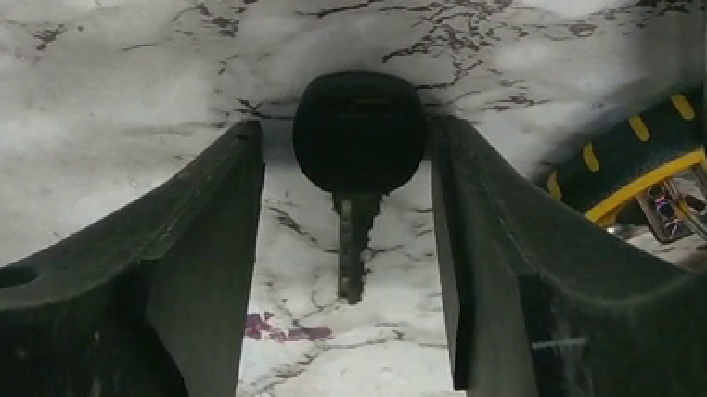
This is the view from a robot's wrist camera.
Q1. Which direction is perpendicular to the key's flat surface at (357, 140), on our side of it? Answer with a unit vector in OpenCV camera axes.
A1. x=-0.02, y=0.54, z=-0.84

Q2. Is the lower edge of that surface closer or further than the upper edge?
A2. Further.

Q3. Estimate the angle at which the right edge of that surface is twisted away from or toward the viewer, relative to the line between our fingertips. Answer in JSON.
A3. {"direction": "away", "degrees": 1}

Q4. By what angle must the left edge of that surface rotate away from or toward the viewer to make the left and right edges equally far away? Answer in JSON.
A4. {"turn": "toward", "degrees": 1}

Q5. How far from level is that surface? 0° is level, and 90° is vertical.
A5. 7 degrees.

